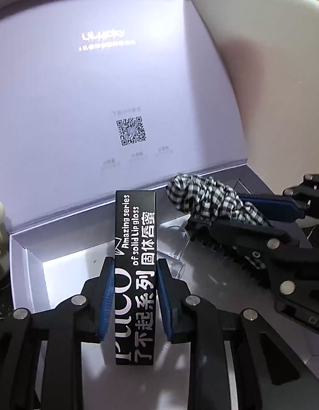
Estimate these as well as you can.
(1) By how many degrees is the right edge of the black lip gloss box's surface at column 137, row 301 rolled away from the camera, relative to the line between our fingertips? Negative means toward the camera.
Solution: -2
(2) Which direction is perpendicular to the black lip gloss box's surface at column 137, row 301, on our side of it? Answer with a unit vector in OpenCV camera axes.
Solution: (0.11, -0.34, -0.93)
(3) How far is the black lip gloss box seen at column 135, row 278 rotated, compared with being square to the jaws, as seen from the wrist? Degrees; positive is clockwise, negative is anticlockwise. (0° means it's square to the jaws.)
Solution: 0
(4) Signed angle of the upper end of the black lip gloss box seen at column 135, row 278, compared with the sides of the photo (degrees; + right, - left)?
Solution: 0
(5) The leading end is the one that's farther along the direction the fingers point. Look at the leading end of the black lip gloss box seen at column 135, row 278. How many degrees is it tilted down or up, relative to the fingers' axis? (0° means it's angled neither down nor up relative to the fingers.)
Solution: Up by 56 degrees.
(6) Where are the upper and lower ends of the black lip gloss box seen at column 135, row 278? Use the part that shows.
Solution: column 134, row 190 and column 135, row 365
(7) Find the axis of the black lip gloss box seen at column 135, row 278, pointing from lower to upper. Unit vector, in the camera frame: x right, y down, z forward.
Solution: (-0.05, -0.93, 0.36)
